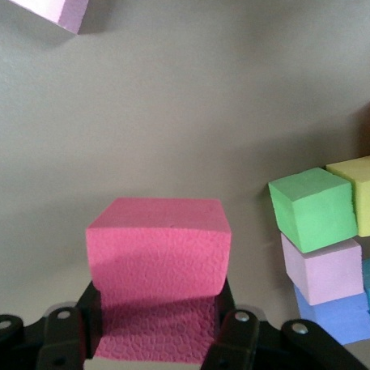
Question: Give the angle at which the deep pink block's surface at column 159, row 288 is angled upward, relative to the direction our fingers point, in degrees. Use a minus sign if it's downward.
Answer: -7

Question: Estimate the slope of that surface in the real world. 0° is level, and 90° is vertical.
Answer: 9 degrees

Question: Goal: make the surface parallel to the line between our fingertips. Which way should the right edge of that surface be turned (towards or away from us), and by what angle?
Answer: Turn it 2 degrees away from us

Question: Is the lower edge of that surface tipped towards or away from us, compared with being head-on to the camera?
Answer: Away

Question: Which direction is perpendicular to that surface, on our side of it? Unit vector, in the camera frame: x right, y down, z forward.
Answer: [-0.02, 0.22, -0.97]

